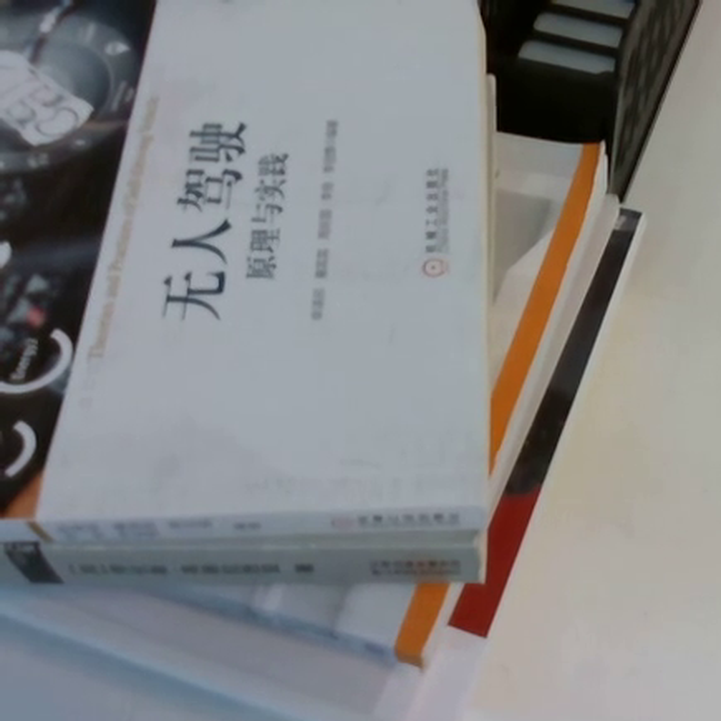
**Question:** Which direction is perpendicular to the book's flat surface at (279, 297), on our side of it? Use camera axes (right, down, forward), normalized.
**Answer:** x=-0.12, y=-0.57, z=-0.82

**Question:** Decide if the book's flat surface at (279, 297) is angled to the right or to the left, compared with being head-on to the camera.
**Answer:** Left.

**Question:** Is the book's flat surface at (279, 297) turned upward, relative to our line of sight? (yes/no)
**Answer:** Yes.

